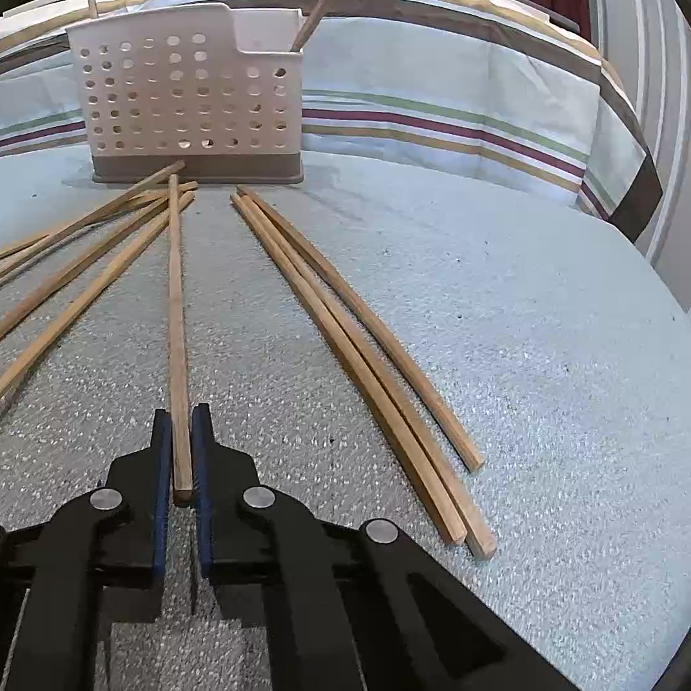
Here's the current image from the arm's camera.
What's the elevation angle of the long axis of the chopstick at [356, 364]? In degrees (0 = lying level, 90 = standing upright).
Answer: 0 degrees
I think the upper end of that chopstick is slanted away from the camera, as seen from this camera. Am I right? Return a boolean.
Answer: true
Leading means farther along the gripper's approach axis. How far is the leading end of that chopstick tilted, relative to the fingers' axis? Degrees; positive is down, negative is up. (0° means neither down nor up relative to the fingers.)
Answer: -25
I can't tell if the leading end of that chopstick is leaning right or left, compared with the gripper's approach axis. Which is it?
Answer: left
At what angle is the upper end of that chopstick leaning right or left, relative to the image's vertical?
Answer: left by 33 degrees
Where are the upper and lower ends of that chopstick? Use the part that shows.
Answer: [232, 195] and [456, 545]
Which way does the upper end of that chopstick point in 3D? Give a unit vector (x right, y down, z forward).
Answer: [-0.46, -0.67, 0.58]
